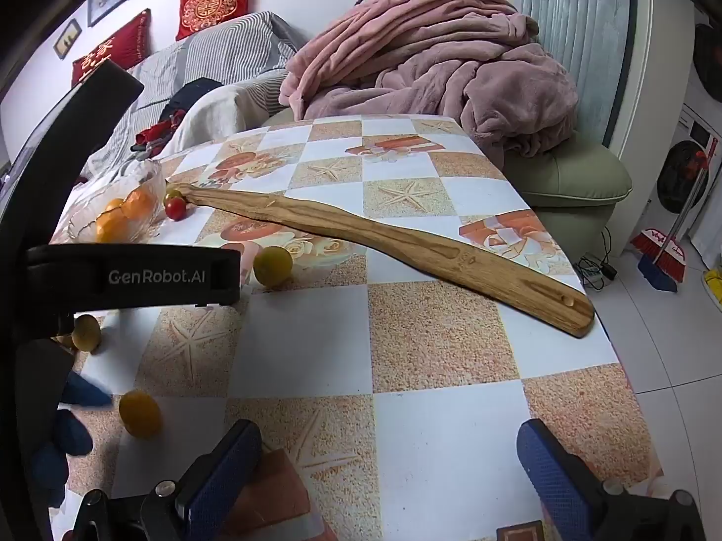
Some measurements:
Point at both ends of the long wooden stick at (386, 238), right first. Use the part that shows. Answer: (593, 320) and (170, 190)
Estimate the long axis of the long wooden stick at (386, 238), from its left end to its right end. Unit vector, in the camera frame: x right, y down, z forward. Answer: x=0.84, y=0.31, z=-0.44
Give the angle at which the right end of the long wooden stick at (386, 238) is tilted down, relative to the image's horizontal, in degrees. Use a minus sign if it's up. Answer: 17
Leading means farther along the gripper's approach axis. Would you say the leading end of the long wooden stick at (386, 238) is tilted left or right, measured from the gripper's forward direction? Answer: Left.
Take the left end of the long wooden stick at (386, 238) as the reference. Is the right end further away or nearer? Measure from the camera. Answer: Nearer.
